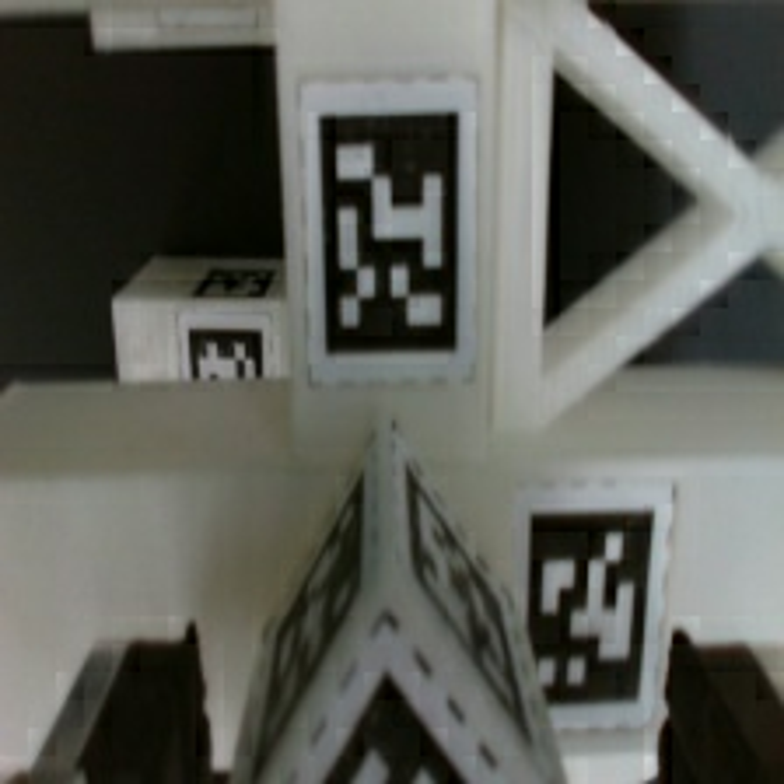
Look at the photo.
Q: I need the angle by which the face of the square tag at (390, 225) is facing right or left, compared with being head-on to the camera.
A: 0 deg
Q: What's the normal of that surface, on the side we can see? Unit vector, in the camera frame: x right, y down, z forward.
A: (0.01, 0.30, -0.95)
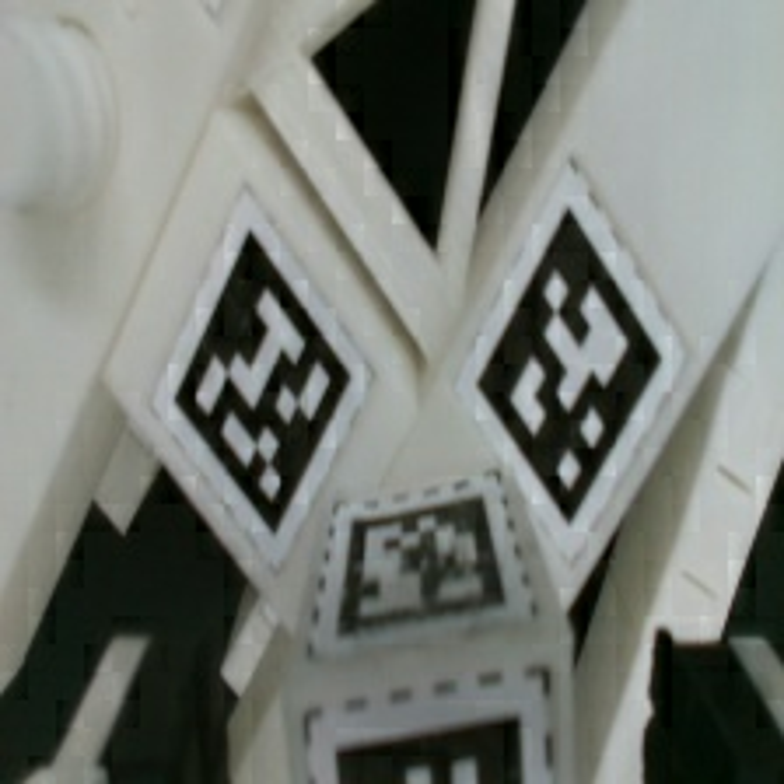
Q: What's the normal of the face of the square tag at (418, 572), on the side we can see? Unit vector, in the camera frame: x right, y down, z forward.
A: (-0.12, -0.97, -0.23)
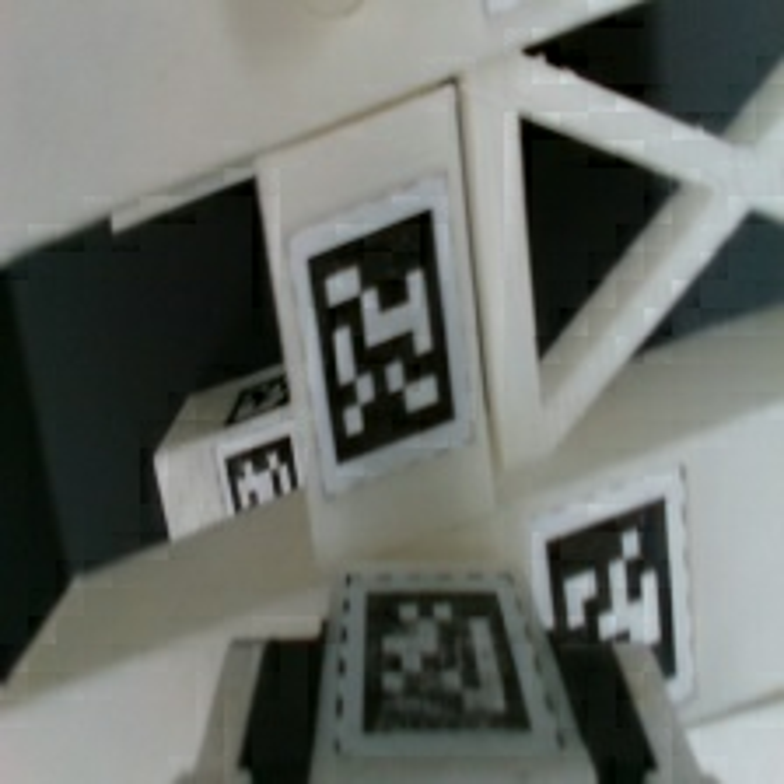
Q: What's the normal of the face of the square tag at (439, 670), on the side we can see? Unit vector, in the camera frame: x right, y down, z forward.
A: (0.01, -0.96, -0.27)
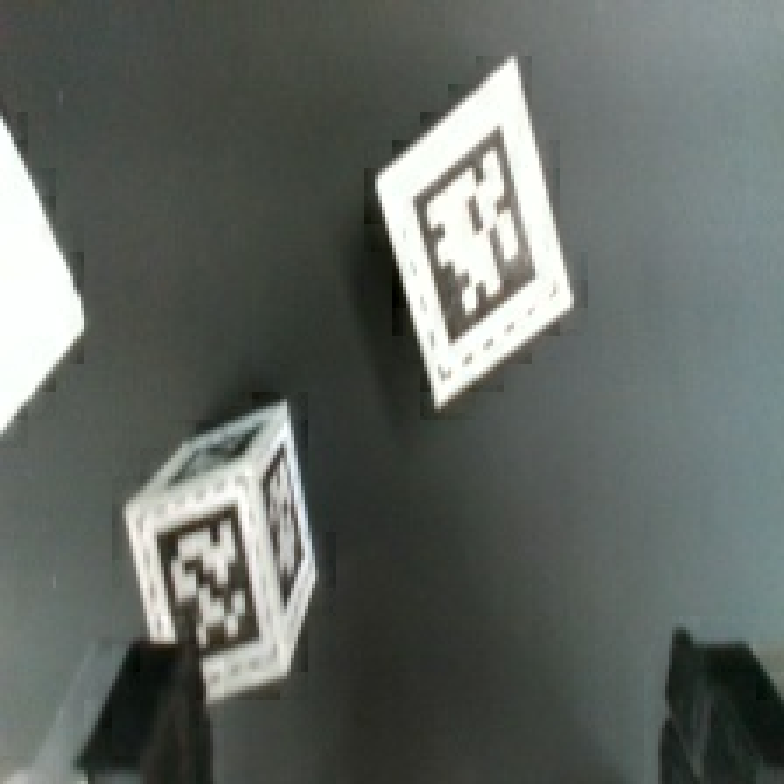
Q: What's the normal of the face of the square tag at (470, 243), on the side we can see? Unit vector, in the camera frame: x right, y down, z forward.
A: (-0.08, 0.24, -0.97)
